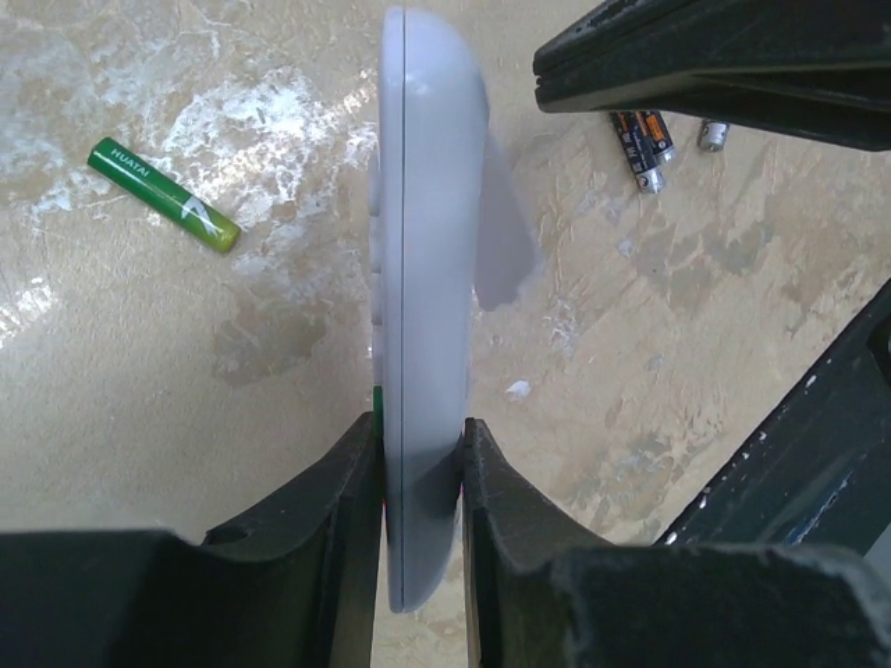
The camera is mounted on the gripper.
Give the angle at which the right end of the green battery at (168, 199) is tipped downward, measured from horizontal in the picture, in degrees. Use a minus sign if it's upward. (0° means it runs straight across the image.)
33
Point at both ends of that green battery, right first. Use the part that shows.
(234, 242) and (92, 149)
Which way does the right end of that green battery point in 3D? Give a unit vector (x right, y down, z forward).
x=0.77, y=0.54, z=0.34
